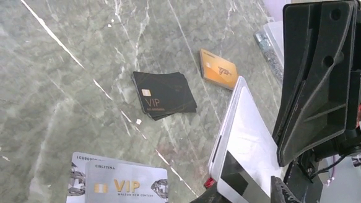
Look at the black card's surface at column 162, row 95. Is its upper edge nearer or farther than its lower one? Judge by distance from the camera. farther
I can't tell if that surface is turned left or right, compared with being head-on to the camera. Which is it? right
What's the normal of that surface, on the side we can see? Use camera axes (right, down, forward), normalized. x=0.63, y=-0.40, z=-0.66
